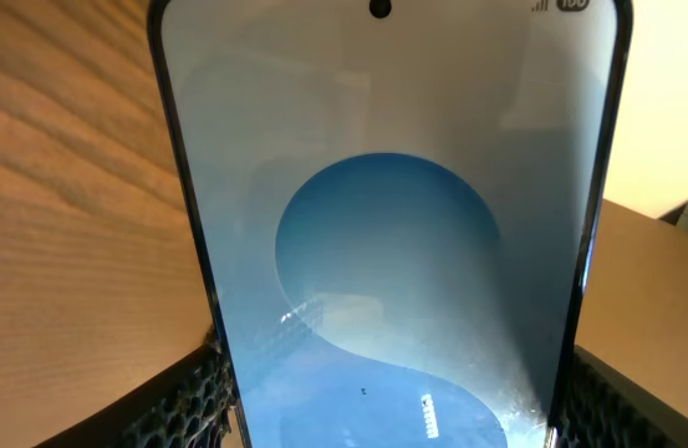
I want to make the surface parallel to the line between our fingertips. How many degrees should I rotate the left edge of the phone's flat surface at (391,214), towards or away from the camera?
Turn it towards the camera by 3 deg.
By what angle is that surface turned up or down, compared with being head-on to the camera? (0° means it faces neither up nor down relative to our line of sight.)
Down by 20 deg.
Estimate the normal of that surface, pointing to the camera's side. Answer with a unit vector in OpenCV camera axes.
[-0.18, 0.35, -0.92]
